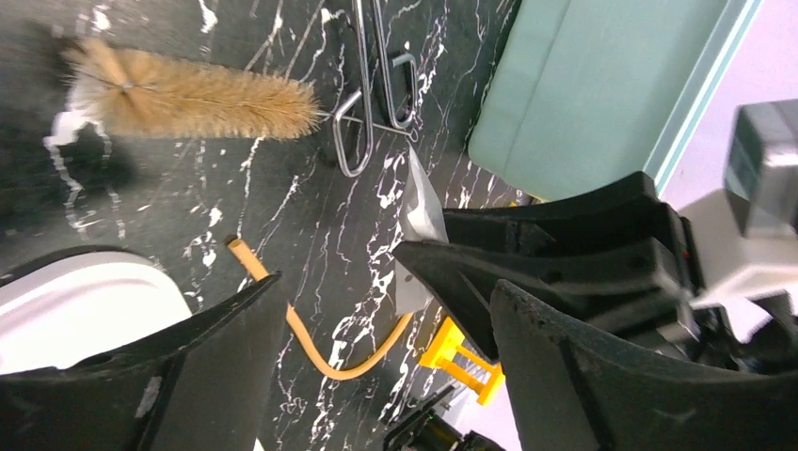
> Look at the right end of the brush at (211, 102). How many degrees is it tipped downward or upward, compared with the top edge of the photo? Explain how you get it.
Ends: right (327, 113); left (66, 88)
Result: Down by 5 deg
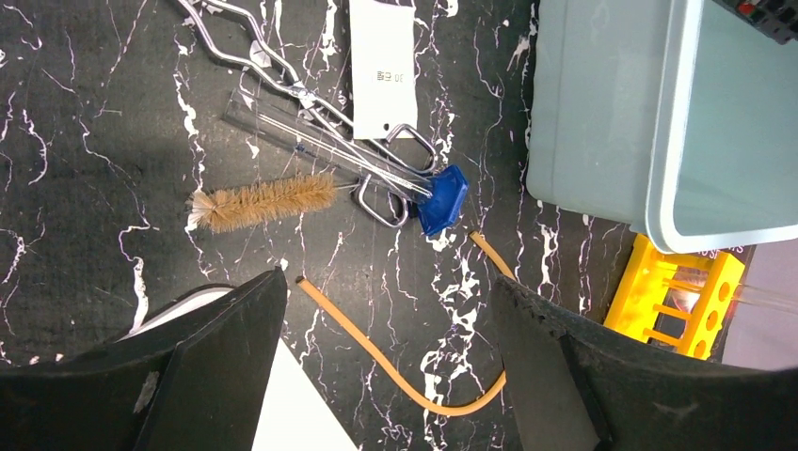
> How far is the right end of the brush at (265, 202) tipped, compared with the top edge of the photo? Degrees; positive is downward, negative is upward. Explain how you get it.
Ends: right (335, 187); left (188, 219)
Result: -13
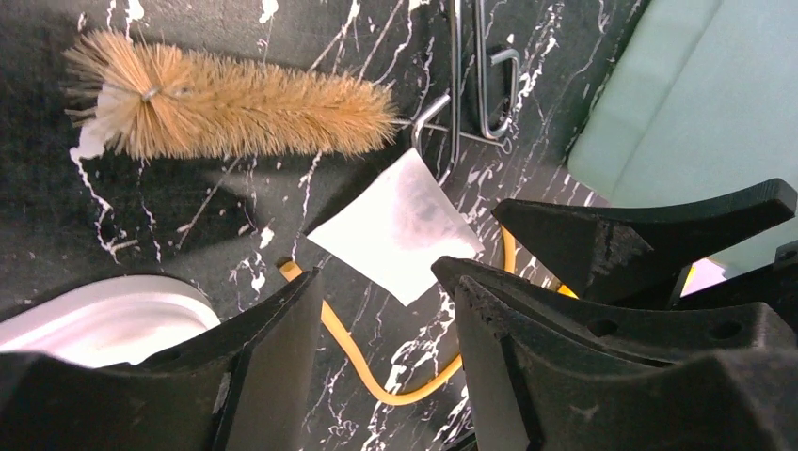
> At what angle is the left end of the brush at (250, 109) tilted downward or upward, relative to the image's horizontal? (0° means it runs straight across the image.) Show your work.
Ends: left (65, 92); right (396, 123)
Result: Up by 5 deg
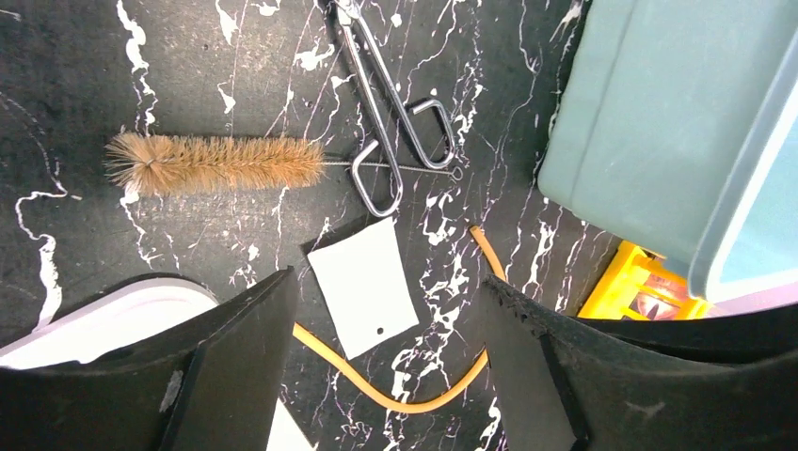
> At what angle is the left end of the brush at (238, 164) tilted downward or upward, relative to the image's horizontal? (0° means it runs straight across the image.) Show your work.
Ends: left (106, 168); right (349, 161)
Result: Down by 2 deg
